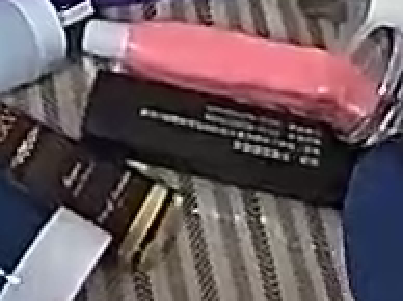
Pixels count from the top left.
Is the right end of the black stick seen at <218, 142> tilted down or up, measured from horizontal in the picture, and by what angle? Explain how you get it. Ends: right <352, 176>; left <84, 106>
Result: 15° down
